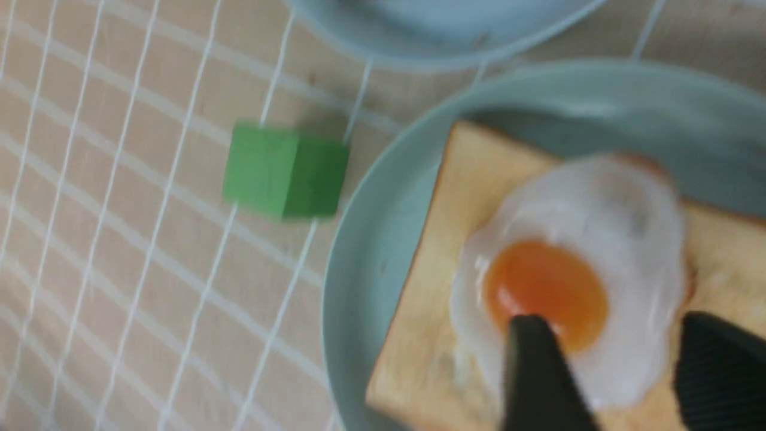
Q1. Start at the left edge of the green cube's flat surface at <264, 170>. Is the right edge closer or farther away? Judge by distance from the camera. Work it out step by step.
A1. Normal (right, down, forward): (-0.51, 0.01, -0.86)
Result: closer

